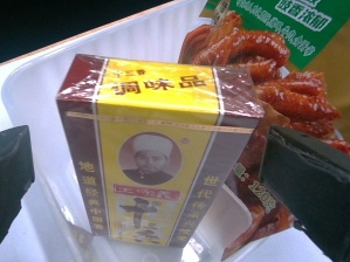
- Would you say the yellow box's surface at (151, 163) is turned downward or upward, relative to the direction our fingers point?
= down
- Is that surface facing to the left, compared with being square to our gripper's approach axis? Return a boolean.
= true
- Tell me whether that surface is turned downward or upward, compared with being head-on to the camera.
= down
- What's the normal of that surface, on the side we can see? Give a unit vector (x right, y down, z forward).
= (0.00, 0.76, -0.65)
